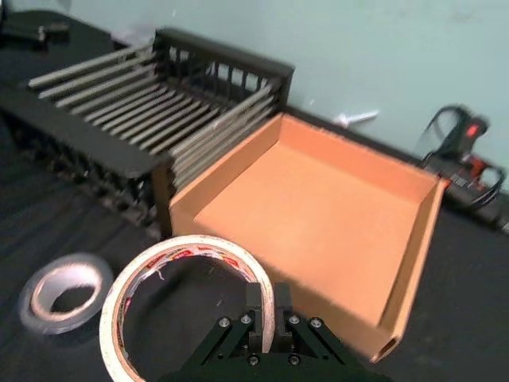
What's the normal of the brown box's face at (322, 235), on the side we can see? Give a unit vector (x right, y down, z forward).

x=0.09, y=-0.73, z=-0.67

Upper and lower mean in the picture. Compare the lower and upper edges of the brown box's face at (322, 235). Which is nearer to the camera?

lower

